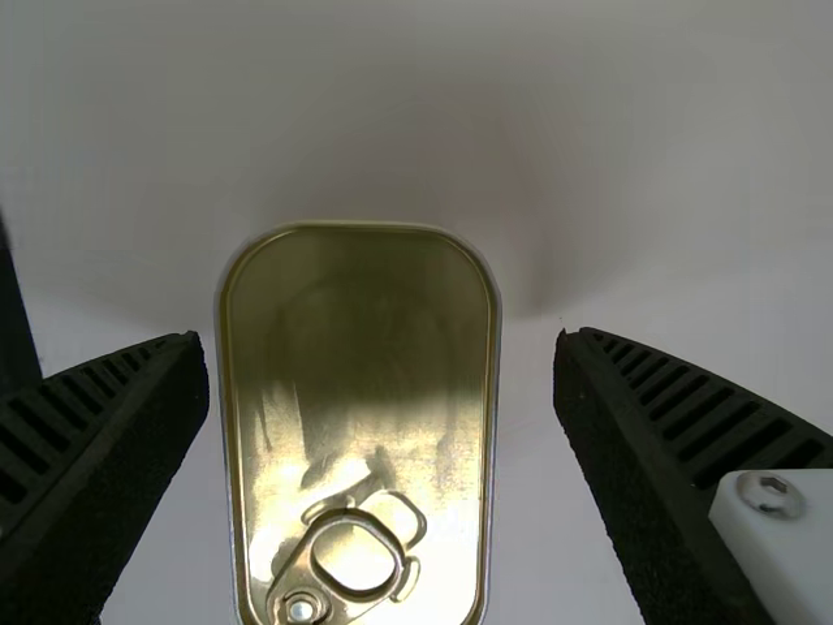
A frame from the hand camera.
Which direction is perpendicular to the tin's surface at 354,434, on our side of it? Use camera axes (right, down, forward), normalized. (0.05, 0.21, -0.98)
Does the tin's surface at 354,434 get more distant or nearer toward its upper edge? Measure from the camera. nearer
